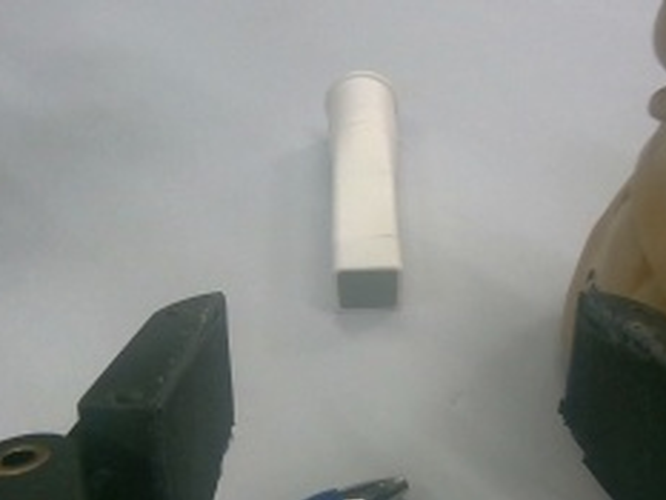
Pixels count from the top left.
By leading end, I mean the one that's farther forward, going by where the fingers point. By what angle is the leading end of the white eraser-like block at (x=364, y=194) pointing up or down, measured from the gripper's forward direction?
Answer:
39° up
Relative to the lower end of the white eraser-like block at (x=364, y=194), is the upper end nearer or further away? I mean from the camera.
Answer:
Further away
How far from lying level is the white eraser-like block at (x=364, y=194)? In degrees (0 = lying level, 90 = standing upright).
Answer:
3°
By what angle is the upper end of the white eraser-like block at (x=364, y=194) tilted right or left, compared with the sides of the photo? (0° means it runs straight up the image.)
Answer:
1° left
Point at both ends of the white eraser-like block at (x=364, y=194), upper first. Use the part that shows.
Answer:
(x=361, y=72) and (x=366, y=307)
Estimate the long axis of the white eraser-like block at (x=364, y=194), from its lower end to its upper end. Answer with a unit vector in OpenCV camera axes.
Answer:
(0.02, -0.74, 0.67)
